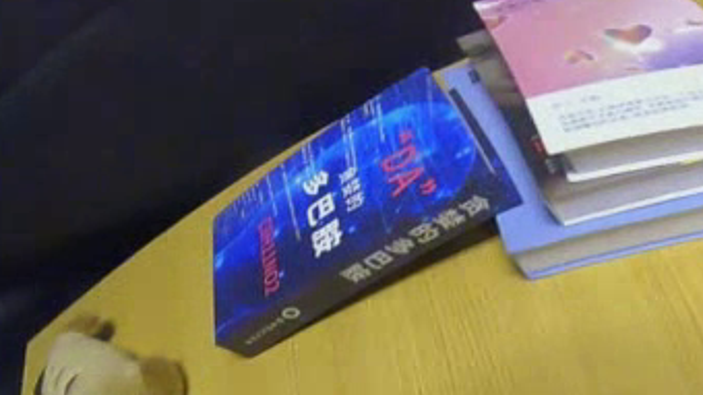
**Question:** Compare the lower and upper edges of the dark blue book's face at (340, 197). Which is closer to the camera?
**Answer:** the lower edge

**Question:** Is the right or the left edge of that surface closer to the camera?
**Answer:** the right edge

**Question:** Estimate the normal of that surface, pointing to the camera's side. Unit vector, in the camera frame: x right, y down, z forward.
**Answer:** x=-0.68, y=-0.50, z=-0.53

